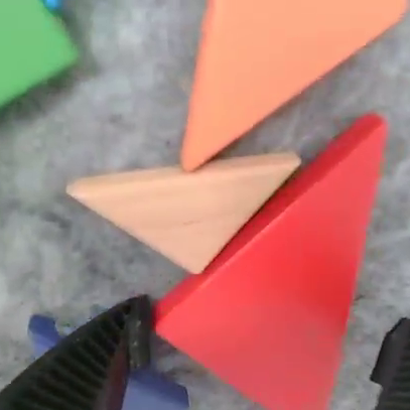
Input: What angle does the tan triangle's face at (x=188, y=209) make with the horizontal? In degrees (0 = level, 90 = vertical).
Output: 1°
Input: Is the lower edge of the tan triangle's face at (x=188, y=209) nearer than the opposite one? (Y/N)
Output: N
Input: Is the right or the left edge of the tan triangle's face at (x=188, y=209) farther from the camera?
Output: Right
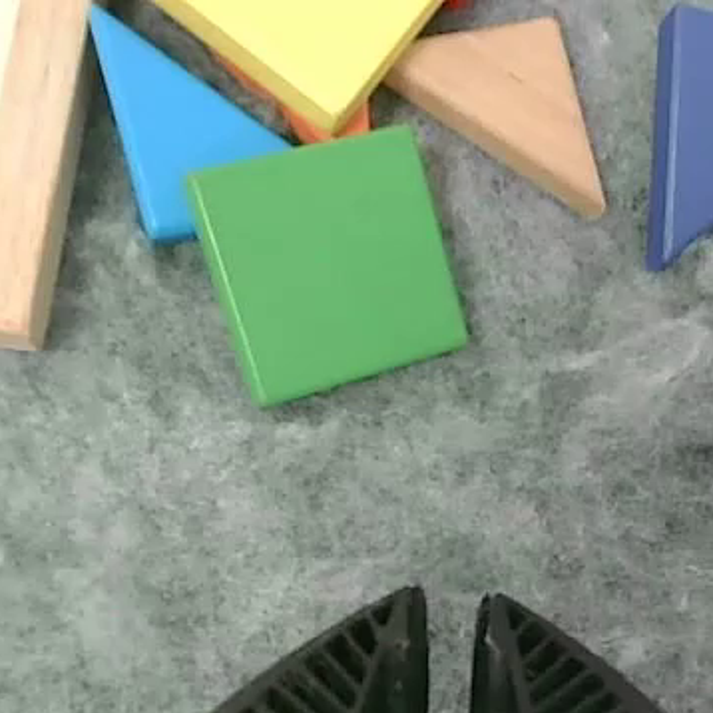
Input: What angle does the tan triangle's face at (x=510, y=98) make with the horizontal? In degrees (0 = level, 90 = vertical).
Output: 3°
